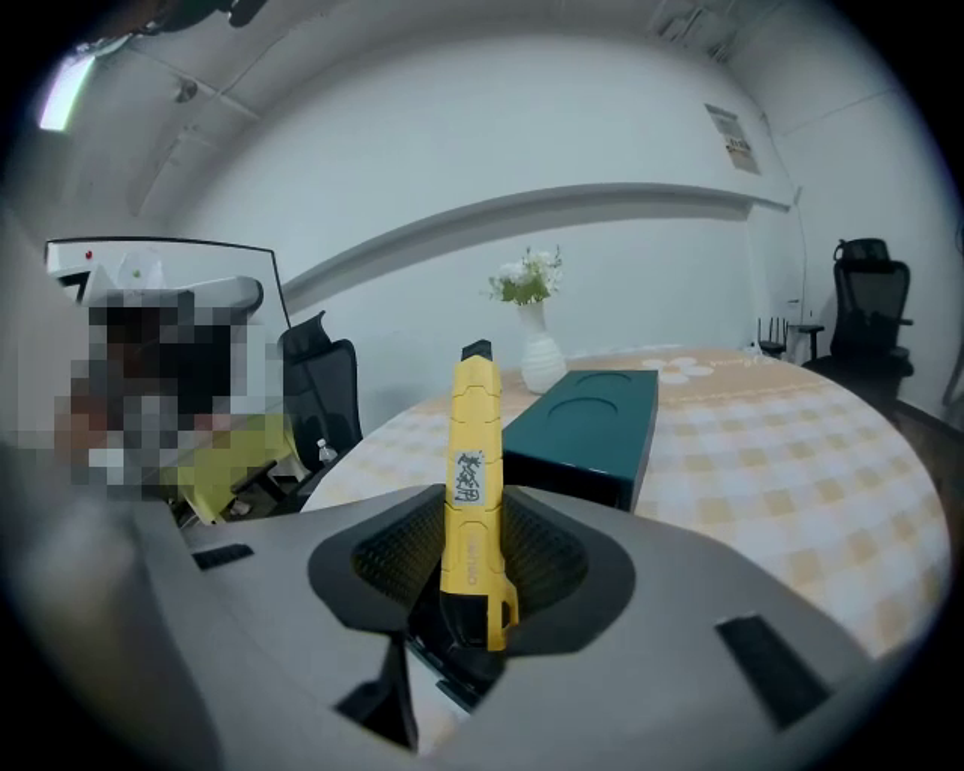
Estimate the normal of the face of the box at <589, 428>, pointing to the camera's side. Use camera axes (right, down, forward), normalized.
x=-0.25, y=-0.92, z=-0.31
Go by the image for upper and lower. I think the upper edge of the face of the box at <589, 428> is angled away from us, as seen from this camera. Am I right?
yes
